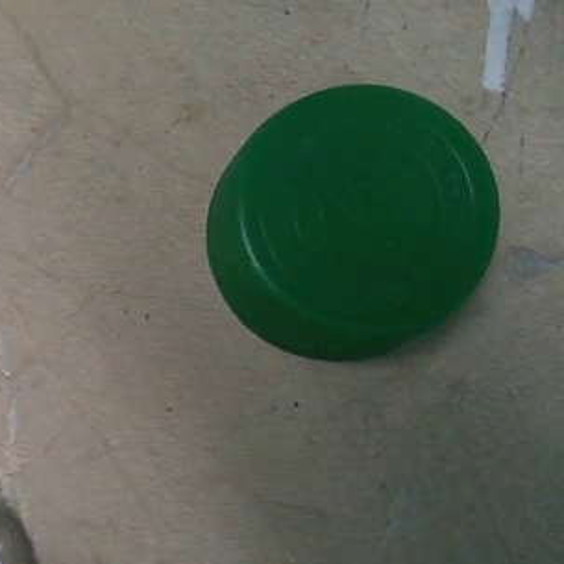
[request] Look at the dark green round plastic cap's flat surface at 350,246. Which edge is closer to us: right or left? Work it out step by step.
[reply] Normal (right, down, forward): (0.31, -0.36, -0.88)
Result: The left edge.
